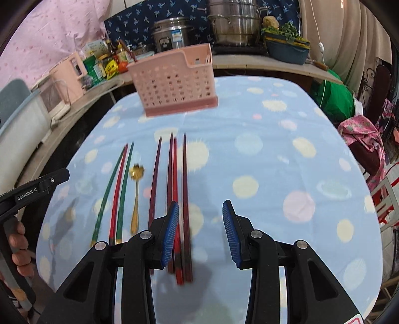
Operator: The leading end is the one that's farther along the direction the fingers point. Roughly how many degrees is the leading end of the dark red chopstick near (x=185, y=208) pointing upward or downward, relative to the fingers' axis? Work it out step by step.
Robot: Ends: upper (x=184, y=133); lower (x=189, y=282)
Axis, lower to upper (right, down, forward): x=-0.07, y=-0.75, z=0.65
Fingers: x=0.00, y=-0.22, z=0.98
Result: 36° up
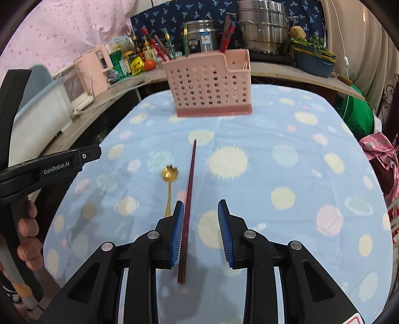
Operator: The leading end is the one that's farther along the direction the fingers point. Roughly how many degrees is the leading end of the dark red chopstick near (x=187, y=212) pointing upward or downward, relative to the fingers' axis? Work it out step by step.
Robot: Ends: upper (x=195, y=139); lower (x=181, y=283)
Axis, lower to upper (right, down, forward): x=0.05, y=-0.73, z=0.69
Fingers: x=0.00, y=-0.22, z=0.98
Result: 34° up
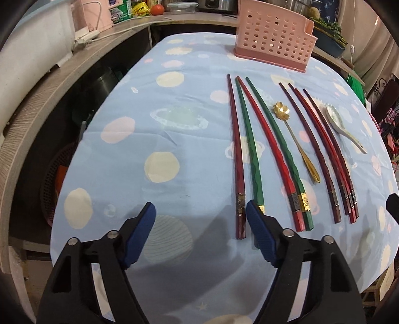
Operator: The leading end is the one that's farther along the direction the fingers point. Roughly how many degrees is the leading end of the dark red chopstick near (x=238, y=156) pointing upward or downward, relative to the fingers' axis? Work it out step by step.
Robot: Ends: upper (x=228, y=74); lower (x=240, y=239)
Axis, lower to upper (right, down, forward): x=0.06, y=-0.88, z=0.46
Fingers: x=-0.01, y=-0.27, z=0.96
Result: 47° up
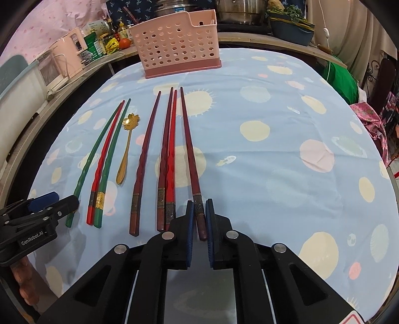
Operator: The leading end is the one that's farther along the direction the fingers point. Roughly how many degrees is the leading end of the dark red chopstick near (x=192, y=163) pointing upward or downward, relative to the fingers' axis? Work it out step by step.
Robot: Ends: upper (x=181, y=87); lower (x=204, y=240)
Axis, lower to upper (right, down, forward): x=-0.15, y=-0.79, z=0.59
Fingers: x=0.00, y=-0.22, z=0.98
Result: 40° up
